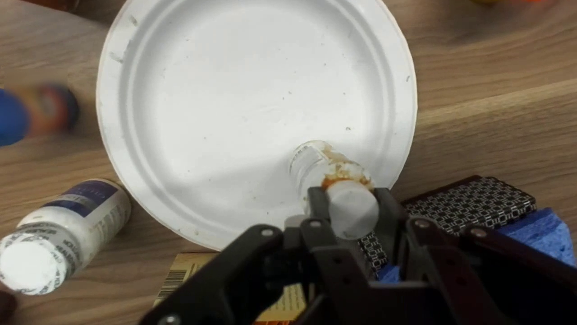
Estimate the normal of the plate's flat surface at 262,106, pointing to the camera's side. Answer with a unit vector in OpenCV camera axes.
x=0.06, y=0.28, z=-0.96
